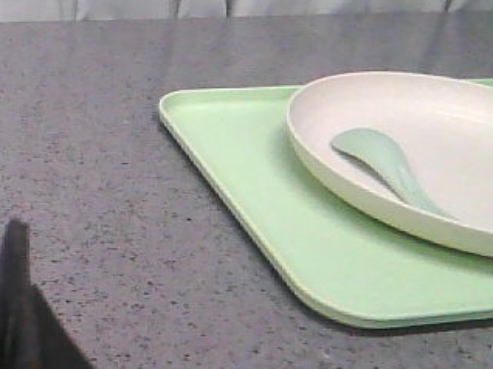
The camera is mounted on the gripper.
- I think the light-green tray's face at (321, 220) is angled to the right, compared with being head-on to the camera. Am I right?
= Yes.
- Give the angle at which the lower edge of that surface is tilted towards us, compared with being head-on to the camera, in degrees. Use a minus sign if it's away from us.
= 59
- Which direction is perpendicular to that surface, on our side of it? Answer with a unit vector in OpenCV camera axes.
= [0.20, -0.86, -0.48]
